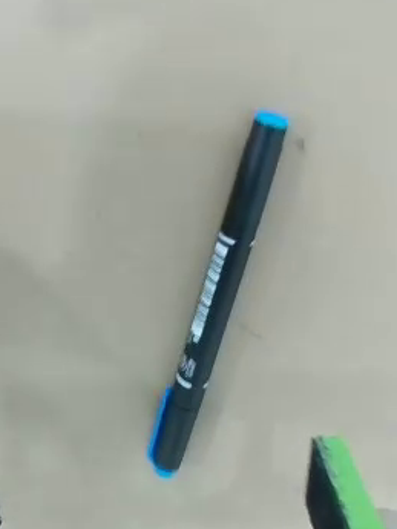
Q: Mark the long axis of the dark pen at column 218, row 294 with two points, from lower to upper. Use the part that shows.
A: column 157, row 474 and column 274, row 113
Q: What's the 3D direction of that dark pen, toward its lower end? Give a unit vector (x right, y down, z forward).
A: [-0.26, 0.88, 0.40]
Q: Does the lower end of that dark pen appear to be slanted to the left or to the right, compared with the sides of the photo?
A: Left
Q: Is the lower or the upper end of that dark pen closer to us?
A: Upper
